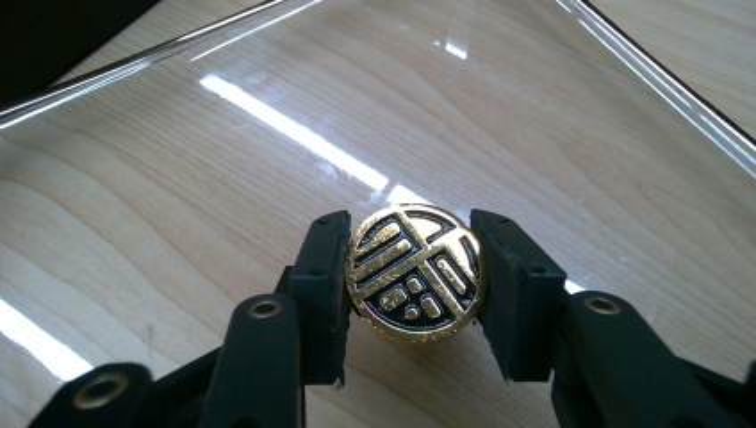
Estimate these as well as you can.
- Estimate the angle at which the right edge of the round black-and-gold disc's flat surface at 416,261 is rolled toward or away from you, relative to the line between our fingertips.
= 4° toward me
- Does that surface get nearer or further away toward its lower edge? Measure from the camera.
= Nearer
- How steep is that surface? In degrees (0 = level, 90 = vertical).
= 4°
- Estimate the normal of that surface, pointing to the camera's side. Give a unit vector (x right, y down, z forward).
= [-0.05, -0.35, -0.94]
